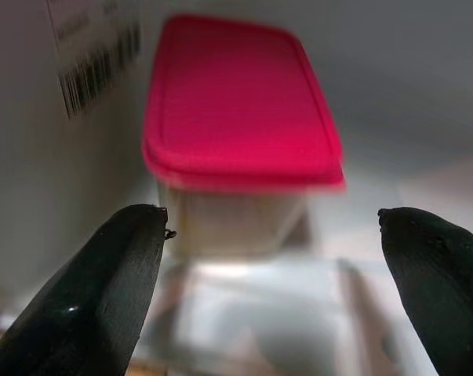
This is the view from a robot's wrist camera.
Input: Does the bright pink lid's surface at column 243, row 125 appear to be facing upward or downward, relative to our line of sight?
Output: upward
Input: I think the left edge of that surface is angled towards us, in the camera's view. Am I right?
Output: yes
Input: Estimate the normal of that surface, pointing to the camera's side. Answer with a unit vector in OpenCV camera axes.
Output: [0.19, -0.60, -0.77]
